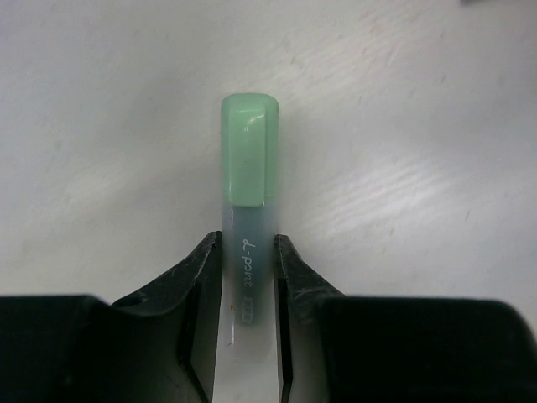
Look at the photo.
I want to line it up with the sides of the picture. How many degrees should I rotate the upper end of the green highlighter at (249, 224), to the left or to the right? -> turn it 1° left
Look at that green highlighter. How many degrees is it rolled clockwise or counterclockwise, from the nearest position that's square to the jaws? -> 2° CW
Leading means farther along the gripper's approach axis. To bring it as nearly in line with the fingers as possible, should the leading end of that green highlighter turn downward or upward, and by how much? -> turn it 58° down
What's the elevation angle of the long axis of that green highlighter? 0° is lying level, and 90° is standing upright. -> 5°
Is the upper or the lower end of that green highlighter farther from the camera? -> lower
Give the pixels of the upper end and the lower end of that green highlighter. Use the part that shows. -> (251, 94) and (247, 361)
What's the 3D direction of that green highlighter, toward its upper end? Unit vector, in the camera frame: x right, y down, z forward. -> x=0.04, y=-0.95, z=-0.31
